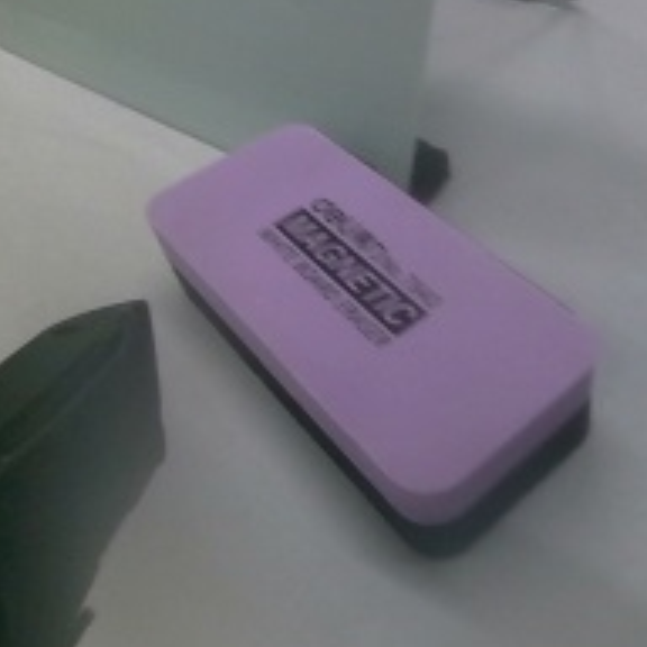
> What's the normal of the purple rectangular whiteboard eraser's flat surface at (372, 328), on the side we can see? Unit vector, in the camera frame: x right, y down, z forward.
[-0.20, -0.61, -0.77]
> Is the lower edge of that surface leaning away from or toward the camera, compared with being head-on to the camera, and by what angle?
38° toward
